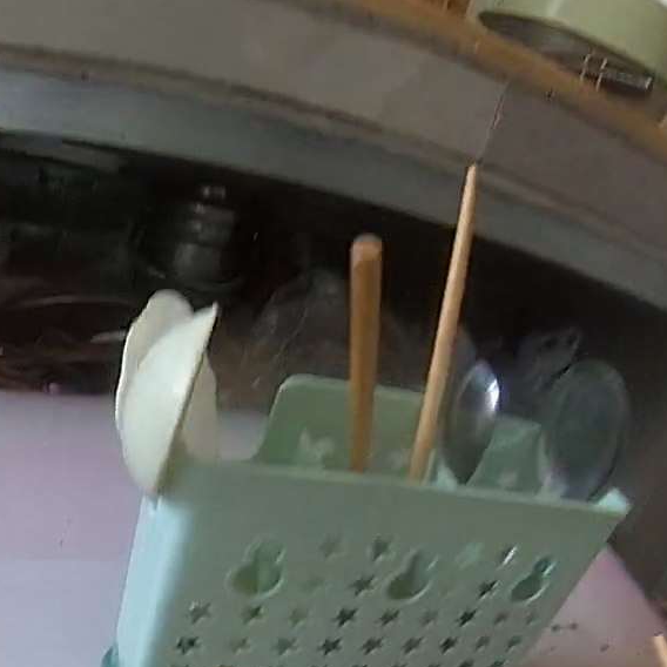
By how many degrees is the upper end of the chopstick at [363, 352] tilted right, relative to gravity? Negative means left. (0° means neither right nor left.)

-14

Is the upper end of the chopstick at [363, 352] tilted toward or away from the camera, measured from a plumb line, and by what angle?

31° toward

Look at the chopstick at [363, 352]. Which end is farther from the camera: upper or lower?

lower

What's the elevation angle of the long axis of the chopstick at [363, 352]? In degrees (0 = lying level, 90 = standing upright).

57°

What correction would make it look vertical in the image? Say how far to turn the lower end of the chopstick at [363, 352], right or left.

turn it 2° right

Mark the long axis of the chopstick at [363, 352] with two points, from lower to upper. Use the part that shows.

[358, 470] and [366, 234]

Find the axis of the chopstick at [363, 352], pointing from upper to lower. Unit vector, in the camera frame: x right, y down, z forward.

x=0.01, y=0.67, z=0.74

